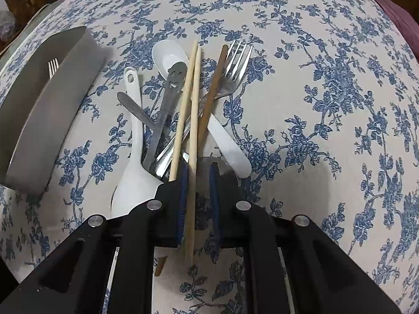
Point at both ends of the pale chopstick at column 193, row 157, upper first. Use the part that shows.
column 198, row 47 and column 188, row 265
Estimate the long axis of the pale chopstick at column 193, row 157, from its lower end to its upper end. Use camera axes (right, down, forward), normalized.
(0.01, -0.95, 0.32)
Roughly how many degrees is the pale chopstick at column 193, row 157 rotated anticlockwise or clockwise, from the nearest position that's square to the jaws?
2 degrees clockwise
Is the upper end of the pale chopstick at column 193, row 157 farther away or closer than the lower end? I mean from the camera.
farther away
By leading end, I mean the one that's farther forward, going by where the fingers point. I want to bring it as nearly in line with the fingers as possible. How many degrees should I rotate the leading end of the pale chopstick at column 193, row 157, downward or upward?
turn it 46 degrees down
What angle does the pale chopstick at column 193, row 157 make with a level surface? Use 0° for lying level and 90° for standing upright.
1 degree
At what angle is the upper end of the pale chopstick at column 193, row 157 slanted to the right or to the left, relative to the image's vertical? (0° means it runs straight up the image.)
2 degrees right
